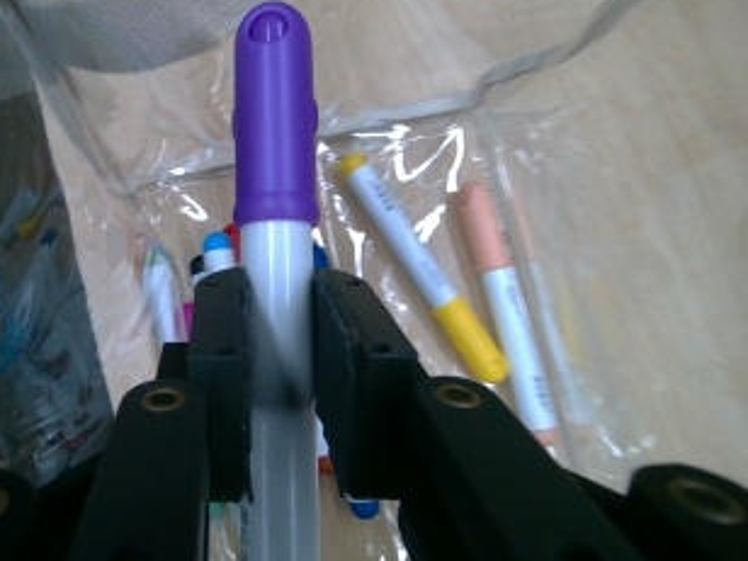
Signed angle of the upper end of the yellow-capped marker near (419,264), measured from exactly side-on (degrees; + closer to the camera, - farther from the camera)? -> 2
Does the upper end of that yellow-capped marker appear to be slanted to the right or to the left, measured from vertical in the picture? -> Left.
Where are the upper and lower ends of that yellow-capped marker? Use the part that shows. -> (346,156) and (498,381)
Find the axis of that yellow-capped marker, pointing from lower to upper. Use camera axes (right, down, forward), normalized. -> x=-0.54, y=-0.84, z=-0.02
